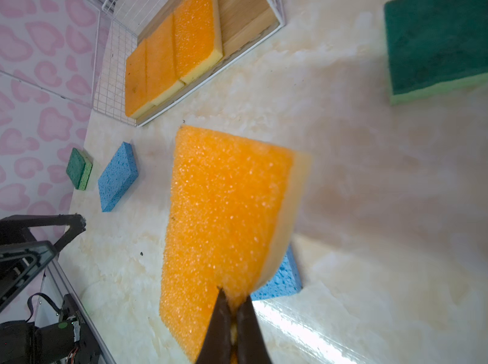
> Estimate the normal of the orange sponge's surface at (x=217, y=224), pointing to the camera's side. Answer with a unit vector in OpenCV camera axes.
[-0.67, -0.04, -0.74]
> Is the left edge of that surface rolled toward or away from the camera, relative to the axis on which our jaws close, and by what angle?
Away by 46°.
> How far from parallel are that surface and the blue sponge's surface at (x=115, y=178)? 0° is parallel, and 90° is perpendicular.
10°.
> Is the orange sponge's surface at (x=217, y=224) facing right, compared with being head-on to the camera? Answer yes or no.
No.
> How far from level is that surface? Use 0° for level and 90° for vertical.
10°.
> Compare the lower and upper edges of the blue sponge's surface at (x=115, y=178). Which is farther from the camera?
Upper.
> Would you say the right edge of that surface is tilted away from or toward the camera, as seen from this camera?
Toward.
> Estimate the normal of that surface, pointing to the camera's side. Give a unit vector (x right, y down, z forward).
[-0.54, -0.14, -0.83]
